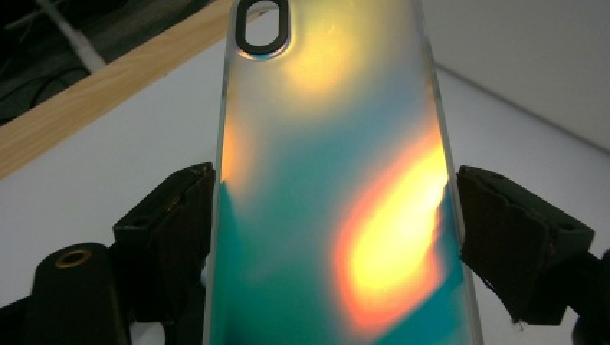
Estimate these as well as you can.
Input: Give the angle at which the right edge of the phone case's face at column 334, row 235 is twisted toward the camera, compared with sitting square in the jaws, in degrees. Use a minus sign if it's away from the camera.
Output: 5
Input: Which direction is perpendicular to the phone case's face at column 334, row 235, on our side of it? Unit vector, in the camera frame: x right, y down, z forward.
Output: x=-0.09, y=-0.18, z=-0.98
